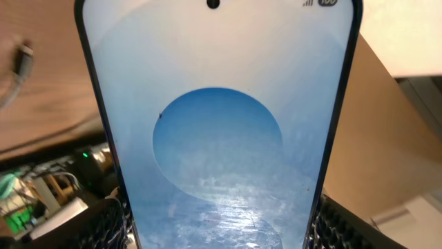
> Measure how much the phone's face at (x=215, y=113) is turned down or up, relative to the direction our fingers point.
Up by 3 degrees
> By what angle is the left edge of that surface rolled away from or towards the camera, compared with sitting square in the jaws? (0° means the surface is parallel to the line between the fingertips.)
Away by 2 degrees
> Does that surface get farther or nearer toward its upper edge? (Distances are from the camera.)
Nearer
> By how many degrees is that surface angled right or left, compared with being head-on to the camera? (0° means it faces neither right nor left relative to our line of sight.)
Left by 5 degrees
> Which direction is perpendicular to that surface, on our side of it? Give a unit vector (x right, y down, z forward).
[-0.05, 0.39, -0.92]
